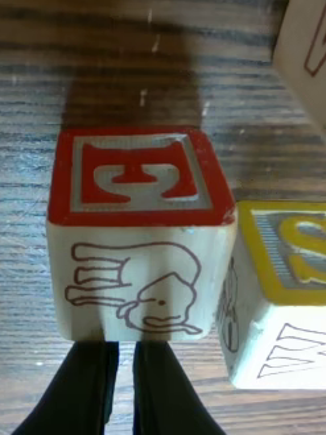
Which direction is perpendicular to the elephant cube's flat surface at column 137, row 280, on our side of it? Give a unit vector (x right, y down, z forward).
[0.07, 0.62, -0.78]

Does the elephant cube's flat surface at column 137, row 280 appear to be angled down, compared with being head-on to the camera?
yes

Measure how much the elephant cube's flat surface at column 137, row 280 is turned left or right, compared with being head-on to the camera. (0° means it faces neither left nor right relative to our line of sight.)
right by 2 degrees

